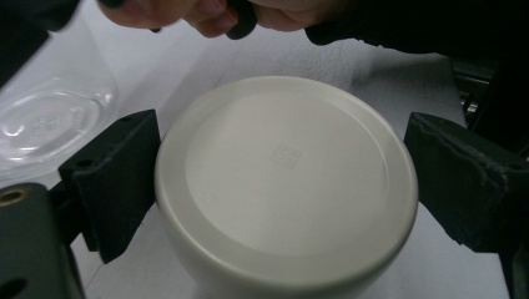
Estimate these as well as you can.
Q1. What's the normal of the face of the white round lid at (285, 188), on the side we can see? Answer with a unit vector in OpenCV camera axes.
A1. x=0.04, y=-0.59, z=-0.81

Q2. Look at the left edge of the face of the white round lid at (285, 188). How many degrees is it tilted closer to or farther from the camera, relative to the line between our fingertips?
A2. 2° closer to the camera

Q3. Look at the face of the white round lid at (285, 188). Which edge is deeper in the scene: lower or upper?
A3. The upper edge

